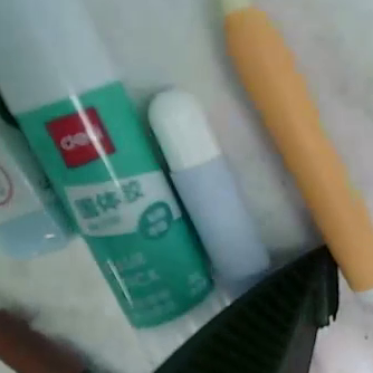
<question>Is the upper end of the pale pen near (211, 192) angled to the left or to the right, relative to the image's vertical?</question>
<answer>to the left</answer>
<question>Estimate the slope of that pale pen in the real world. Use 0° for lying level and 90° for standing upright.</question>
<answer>4 degrees</answer>
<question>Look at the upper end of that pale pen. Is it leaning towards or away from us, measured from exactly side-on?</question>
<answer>towards us</answer>
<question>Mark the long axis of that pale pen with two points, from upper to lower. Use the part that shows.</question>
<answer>(166, 90) and (253, 289)</answer>
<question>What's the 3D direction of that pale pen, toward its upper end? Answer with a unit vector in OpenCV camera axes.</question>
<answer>(-0.39, -0.91, -0.14)</answer>
